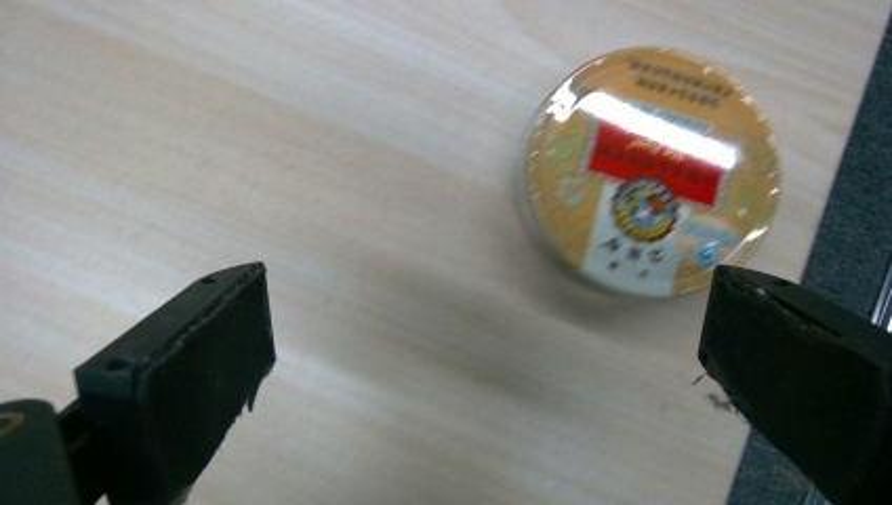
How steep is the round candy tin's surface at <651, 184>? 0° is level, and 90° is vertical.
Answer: 8°.
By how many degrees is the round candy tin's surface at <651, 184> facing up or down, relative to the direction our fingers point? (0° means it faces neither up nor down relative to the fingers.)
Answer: Up by 19°.
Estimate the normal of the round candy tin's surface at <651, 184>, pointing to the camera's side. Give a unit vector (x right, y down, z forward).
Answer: [-0.10, -0.02, -0.99]
